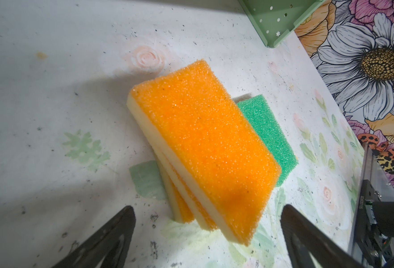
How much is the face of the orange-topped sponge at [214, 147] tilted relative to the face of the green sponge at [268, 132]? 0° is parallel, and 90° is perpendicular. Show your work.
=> Normal (right, down, forward): [0.44, -0.32, -0.84]
Other normal: [0.43, -0.32, -0.85]
Result: 1 deg.
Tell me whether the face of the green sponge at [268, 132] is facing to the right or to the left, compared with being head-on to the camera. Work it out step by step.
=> Normal (right, down, forward): [0.43, -0.32, -0.85]
Result: To the right.
